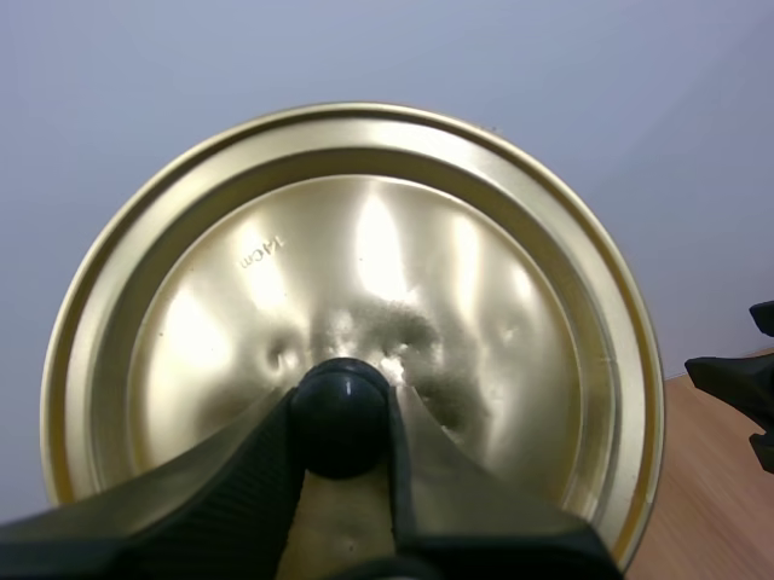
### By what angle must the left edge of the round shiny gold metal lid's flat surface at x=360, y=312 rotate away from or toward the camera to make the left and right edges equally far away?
Turn it 5 deg toward the camera.

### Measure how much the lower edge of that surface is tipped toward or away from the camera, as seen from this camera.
4 deg toward.

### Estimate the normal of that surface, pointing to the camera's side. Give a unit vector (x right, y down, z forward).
(-0.03, -0.11, -0.99)

